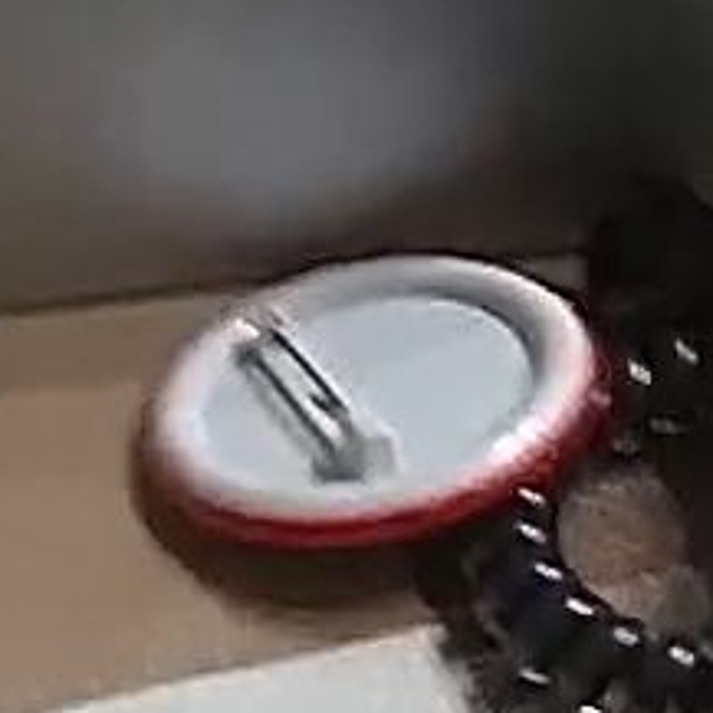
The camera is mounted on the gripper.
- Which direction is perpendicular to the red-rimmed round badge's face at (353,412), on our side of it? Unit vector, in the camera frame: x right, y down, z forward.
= [-0.12, -0.80, -0.58]
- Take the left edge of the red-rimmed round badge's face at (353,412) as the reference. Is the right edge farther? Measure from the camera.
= No.
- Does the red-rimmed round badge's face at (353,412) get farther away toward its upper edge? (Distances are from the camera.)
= Yes.
